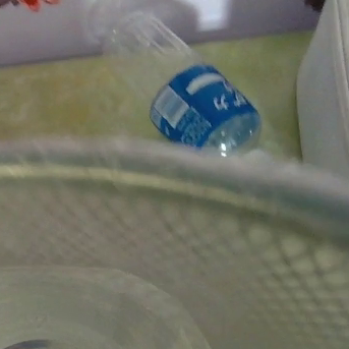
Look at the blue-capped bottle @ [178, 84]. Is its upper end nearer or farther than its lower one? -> farther
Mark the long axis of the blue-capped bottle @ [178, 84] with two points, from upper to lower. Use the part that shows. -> [109, 15] and [245, 154]
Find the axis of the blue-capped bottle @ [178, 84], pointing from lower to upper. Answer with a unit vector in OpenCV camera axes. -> [-0.54, -0.69, 0.49]
